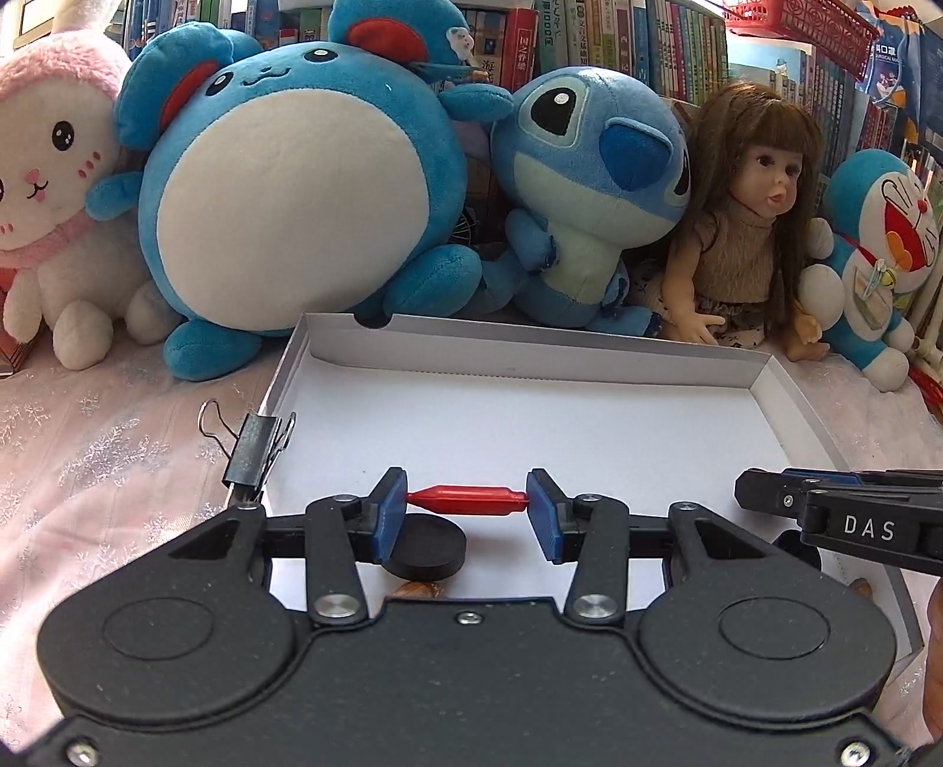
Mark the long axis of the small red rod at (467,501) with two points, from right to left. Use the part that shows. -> (527,502) and (406,498)
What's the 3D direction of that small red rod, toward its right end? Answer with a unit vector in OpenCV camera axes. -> (1.00, 0.00, -0.08)
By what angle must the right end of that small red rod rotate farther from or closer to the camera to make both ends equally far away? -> turn it 5 deg farther from the camera
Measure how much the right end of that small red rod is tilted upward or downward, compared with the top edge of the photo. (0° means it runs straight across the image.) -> 2 deg downward
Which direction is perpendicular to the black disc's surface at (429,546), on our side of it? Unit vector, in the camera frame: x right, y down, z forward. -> (0.15, -0.90, -0.40)
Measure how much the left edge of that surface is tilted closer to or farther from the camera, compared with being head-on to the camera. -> 8 deg closer to the camera
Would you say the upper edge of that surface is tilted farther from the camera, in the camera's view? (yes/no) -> yes
